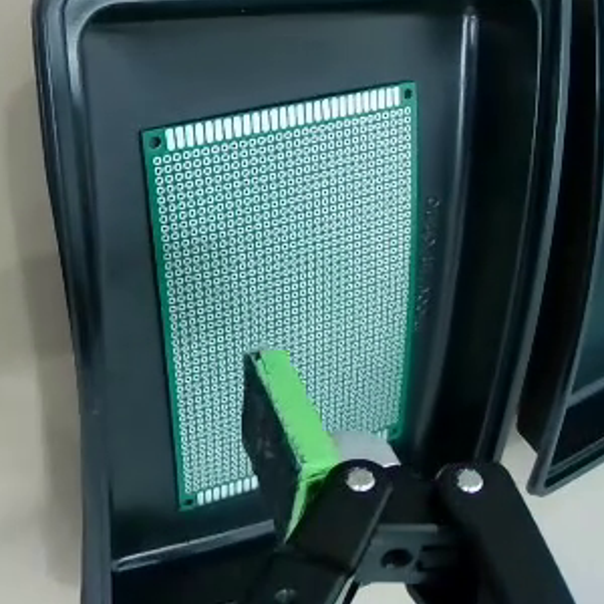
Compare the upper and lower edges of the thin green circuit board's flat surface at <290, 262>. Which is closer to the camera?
upper

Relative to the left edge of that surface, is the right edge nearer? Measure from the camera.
no

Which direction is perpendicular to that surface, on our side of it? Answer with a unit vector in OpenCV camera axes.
(0.48, 0.40, -0.78)

